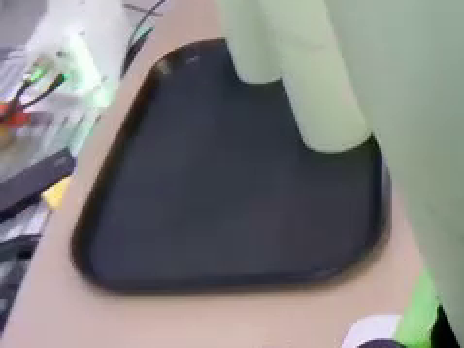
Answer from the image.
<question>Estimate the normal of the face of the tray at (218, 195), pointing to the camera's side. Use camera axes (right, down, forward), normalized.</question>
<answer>(-0.27, -0.77, -0.58)</answer>
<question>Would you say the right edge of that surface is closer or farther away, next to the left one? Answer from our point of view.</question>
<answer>Closer.</answer>
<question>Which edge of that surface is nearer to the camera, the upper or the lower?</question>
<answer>The lower edge.</answer>
